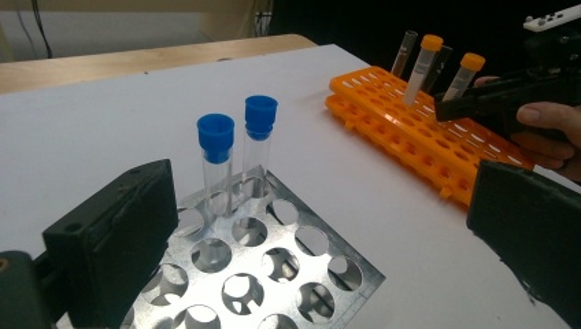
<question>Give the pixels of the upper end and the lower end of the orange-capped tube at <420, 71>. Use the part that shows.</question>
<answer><435, 35> and <406, 104></answer>
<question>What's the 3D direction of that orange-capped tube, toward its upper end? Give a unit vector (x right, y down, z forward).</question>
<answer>x=0.13, y=-0.76, z=-0.64</answer>
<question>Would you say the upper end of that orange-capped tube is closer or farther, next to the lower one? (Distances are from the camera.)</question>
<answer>closer</answer>
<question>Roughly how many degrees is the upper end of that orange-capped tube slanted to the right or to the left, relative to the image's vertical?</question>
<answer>23° right</answer>
